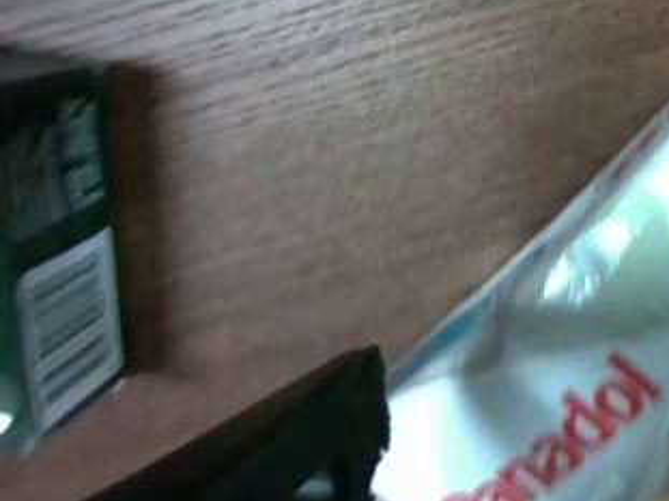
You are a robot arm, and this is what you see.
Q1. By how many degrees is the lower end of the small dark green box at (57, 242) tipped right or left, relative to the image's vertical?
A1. right by 3 degrees

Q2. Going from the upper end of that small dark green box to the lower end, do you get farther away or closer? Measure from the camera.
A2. farther away

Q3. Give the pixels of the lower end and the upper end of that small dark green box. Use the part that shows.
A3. (67, 437) and (46, 54)

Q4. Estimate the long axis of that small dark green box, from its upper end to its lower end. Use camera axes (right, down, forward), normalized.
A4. [0.00, 0.92, 0.40]

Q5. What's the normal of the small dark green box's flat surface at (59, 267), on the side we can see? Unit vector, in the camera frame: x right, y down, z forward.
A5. [0.92, 0.16, -0.36]

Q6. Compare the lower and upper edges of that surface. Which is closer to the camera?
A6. upper

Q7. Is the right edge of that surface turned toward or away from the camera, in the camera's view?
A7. away

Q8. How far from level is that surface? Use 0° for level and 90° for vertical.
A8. 88 degrees

